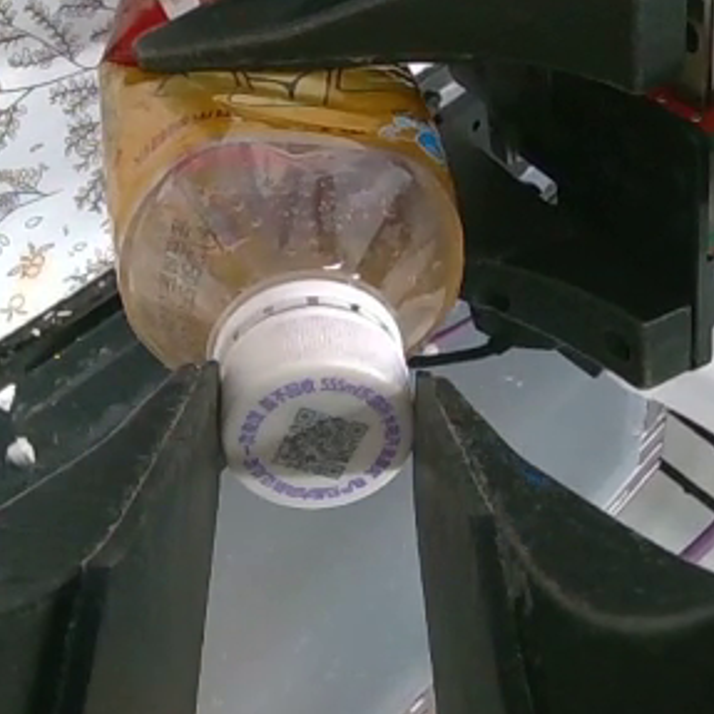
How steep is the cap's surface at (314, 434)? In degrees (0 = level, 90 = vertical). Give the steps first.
Normal (right, down, forward): [0.14, 0.51, -0.85]
Up: [0.73, 0.42, -0.54]
Result: 39°
